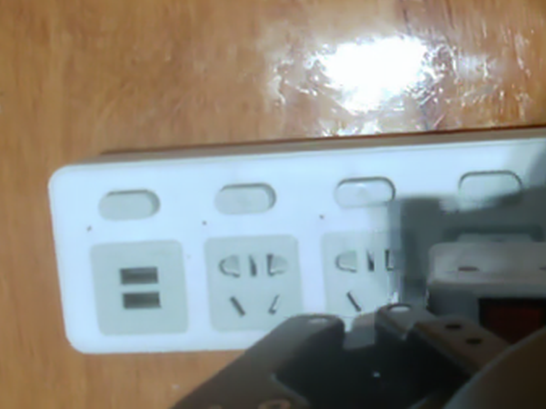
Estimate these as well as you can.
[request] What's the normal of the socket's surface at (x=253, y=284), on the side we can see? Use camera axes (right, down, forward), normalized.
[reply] [-0.25, 0.24, -0.94]
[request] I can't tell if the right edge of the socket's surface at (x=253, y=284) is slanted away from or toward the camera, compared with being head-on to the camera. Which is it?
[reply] toward the camera
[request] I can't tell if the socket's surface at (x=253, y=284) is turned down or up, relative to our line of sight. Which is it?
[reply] down
